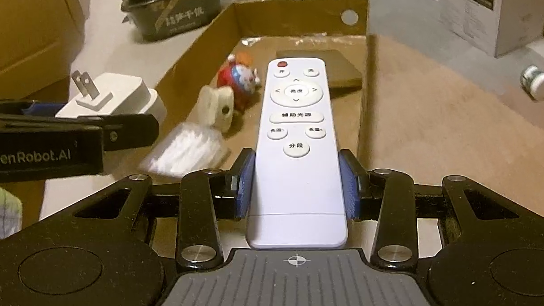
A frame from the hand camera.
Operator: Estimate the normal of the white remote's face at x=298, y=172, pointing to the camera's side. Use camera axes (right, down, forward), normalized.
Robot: x=-0.07, y=-0.69, z=-0.72
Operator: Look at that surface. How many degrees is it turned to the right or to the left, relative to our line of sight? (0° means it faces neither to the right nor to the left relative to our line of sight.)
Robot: To the left by 2 degrees
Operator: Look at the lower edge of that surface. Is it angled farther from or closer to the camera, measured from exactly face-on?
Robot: Closer to the camera
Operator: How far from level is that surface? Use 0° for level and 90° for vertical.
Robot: 6 degrees
